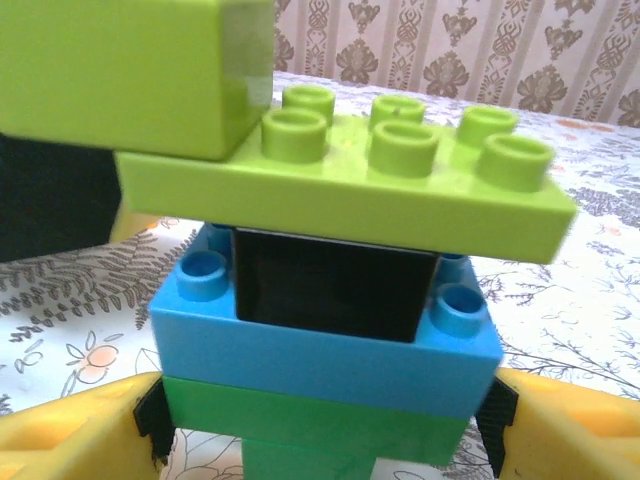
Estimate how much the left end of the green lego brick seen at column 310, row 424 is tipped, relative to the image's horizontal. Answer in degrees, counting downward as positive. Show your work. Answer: Ends: left column 156, row 400; right column 467, row 448
Result: -9
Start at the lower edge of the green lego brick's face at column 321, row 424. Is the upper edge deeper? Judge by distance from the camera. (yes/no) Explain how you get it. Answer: Normal (right, down, forward): x=-0.09, y=0.53, z=-0.85
Result: no
